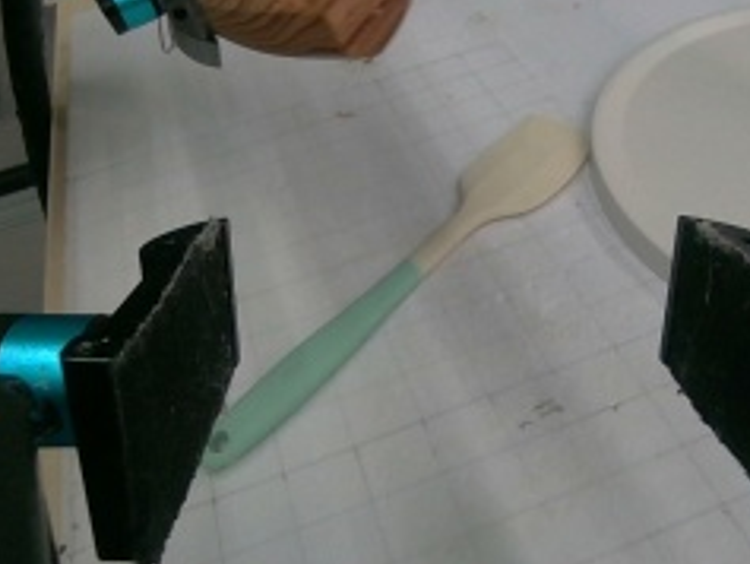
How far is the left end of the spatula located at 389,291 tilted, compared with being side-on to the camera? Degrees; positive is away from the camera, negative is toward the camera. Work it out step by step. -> Ends: left 203,466; right 569,119
Axis, right to left (right, down, forward): [-0.67, 0.62, -0.40]
Result: -27
